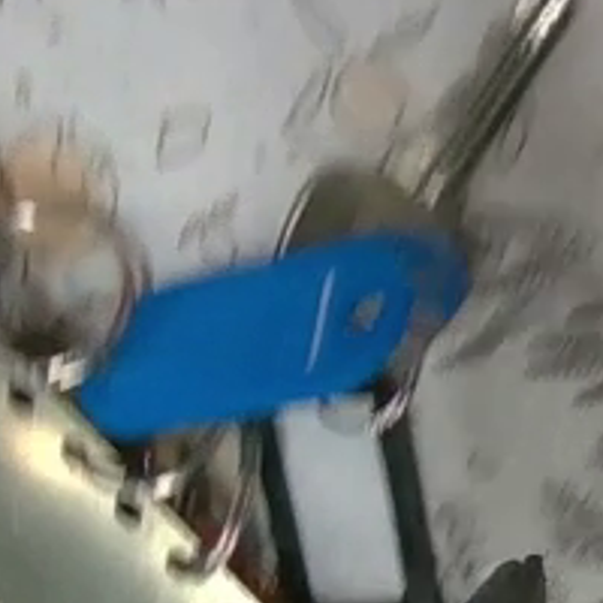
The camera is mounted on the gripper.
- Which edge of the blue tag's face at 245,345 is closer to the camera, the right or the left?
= the right edge
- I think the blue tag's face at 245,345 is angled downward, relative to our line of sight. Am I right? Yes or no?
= no
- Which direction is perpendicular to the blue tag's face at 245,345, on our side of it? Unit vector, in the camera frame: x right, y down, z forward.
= [-0.54, -0.26, -0.80]
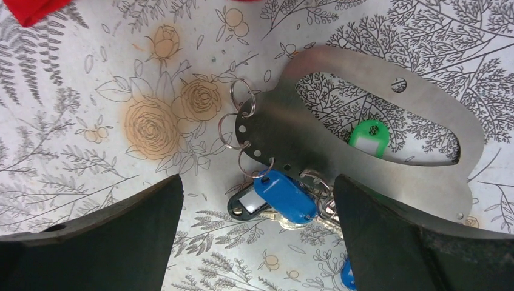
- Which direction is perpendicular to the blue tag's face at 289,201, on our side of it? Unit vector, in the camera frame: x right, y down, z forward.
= [-0.06, 0.36, -0.93]
